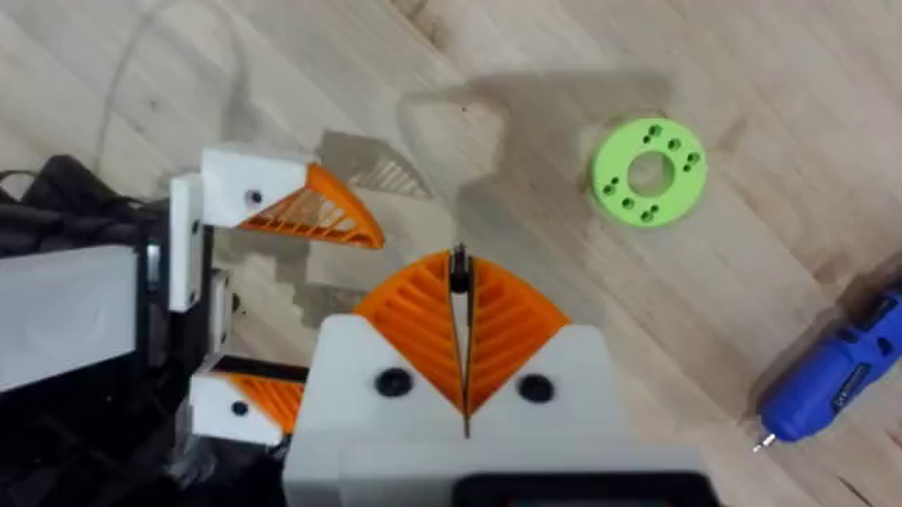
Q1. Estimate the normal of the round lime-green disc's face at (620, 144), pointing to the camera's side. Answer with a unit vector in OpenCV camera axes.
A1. x=-0.07, y=0.27, z=-0.96

